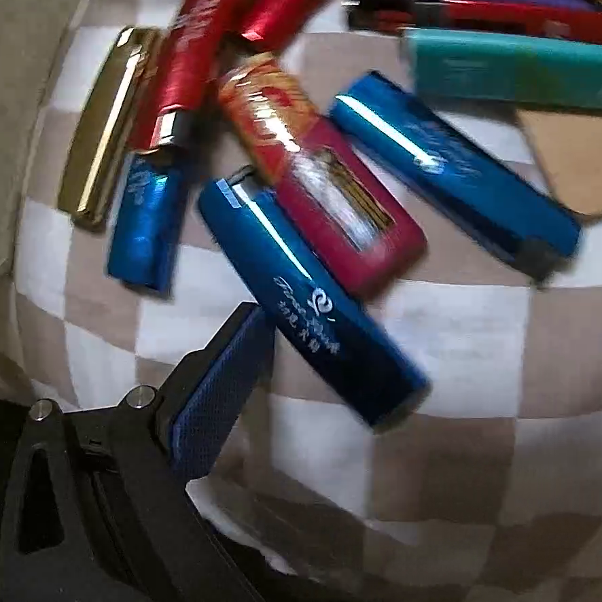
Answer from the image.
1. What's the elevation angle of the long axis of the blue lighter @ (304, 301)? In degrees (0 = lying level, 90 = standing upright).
0°
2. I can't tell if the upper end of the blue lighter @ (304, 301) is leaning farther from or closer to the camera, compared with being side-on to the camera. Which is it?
farther
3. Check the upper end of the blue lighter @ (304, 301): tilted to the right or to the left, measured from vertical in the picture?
left
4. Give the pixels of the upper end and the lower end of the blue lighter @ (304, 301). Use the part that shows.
(216, 177) and (406, 414)
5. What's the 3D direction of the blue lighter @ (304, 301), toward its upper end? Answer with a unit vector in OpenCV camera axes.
(-0.62, -0.77, 0.13)
